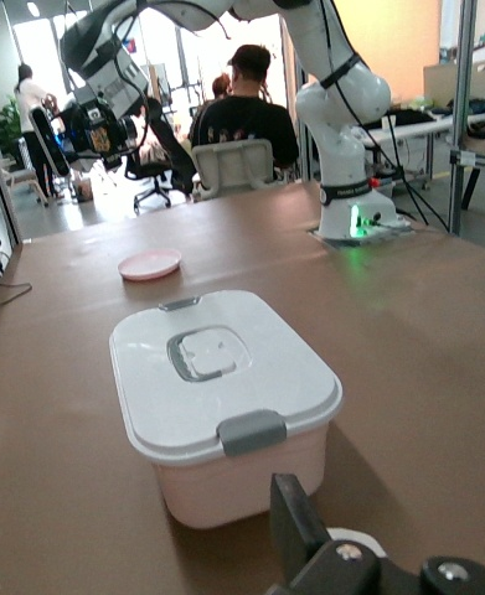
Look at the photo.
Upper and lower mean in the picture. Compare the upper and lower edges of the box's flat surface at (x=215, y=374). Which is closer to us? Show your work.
Normal (right, down, forward): (-0.12, -0.89, -0.44)
Result: The lower edge.

